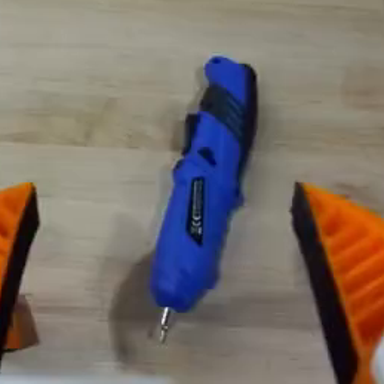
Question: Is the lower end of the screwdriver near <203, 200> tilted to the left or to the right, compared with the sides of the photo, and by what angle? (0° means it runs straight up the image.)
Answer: left by 15°

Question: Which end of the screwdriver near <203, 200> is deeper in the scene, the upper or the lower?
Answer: upper

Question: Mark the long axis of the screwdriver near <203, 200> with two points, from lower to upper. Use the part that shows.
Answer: <165, 343> and <240, 61>

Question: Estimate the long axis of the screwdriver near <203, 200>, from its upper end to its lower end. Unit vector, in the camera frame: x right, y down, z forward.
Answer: [-0.25, 0.92, -0.28]

